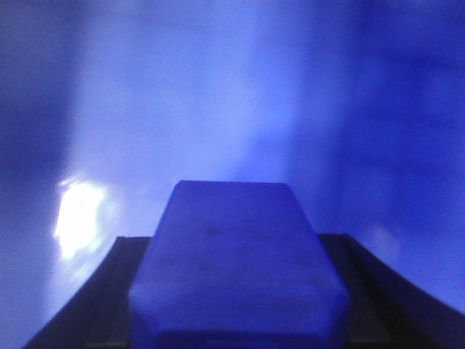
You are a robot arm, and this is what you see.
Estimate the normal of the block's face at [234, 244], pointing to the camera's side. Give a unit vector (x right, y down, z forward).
(0.00, -0.94, -0.35)
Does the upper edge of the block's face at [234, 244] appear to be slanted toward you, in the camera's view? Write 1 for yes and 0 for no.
0
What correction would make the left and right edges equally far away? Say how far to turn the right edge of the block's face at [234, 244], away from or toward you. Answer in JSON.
{"turn": "none", "degrees": 0}
